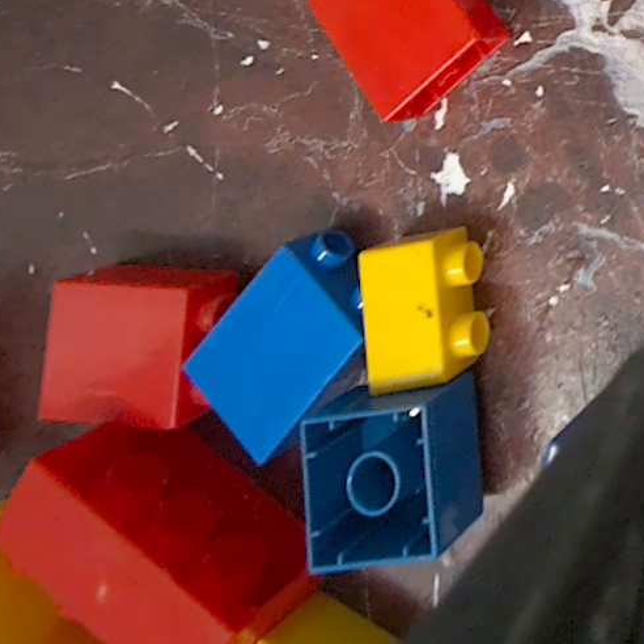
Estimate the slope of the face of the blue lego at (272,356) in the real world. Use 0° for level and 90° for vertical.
0 degrees.
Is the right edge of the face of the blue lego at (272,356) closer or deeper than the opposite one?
Closer.
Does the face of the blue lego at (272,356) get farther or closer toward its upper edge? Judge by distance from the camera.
Closer.
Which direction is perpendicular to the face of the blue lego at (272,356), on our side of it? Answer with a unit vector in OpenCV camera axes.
(-0.61, 0.24, -0.76)
